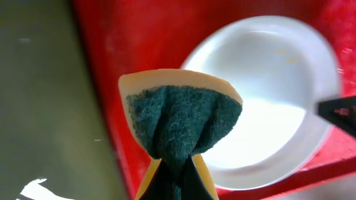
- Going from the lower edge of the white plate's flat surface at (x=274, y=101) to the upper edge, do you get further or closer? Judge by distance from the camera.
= Closer.
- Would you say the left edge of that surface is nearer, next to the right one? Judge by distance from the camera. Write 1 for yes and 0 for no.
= 1
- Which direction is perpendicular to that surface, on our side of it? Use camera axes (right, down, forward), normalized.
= [0.16, 0.27, -0.95]
